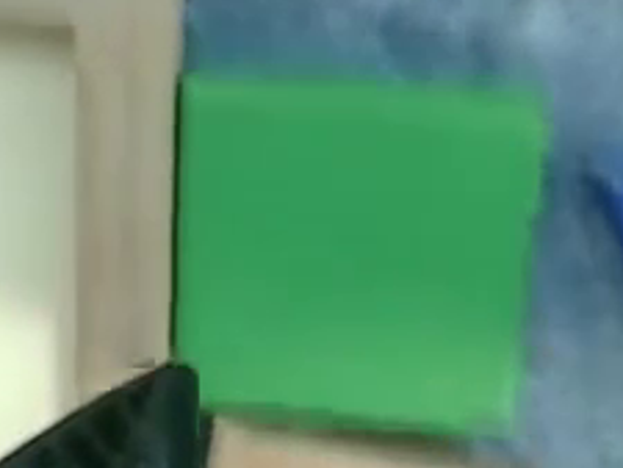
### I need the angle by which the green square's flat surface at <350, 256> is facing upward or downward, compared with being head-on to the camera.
20° down

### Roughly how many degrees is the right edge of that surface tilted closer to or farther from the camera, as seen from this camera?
1° closer

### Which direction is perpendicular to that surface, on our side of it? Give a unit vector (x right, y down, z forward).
x=-0.05, y=0.32, z=-0.95

